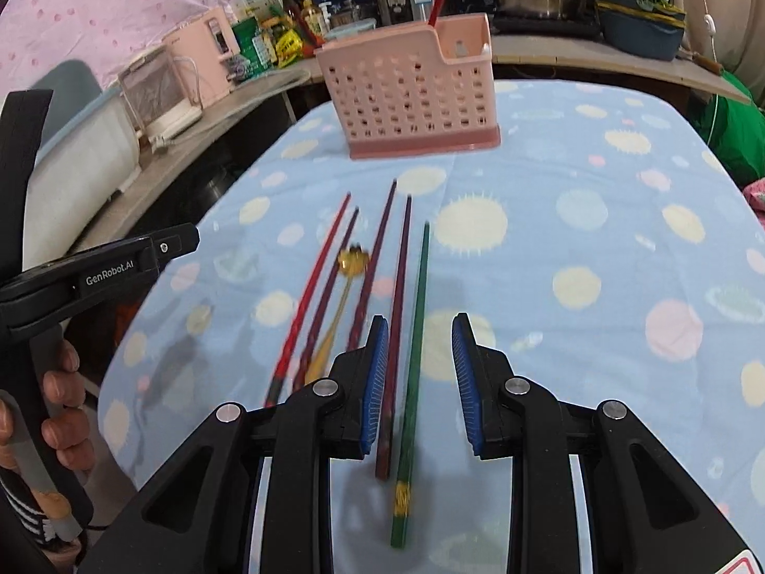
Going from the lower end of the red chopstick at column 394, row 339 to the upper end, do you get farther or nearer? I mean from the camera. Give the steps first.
Ends: upper column 409, row 196; lower column 382, row 480
Axis, lower to upper (right, down, forward): x=0.12, y=-0.80, z=0.59
Result: Farther
